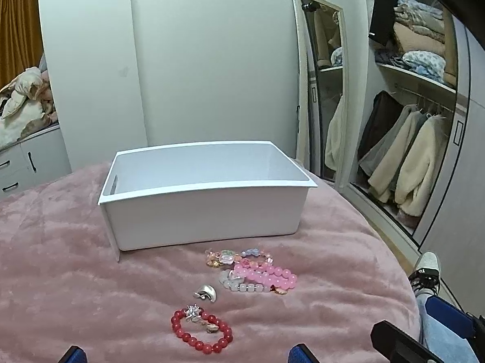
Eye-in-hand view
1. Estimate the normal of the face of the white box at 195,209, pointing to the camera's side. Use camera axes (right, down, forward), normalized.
x=0.25, y=0.54, z=-0.80
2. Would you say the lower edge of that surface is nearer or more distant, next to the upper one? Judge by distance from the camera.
More distant.
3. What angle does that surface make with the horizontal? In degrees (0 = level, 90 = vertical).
83°.
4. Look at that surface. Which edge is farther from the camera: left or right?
Right.
